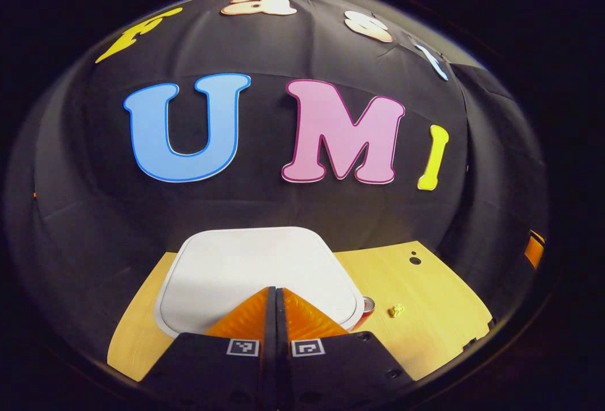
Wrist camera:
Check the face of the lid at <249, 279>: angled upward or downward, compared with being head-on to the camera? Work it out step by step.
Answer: Normal (right, down, forward): x=0.06, y=-0.94, z=-0.35
Result: up
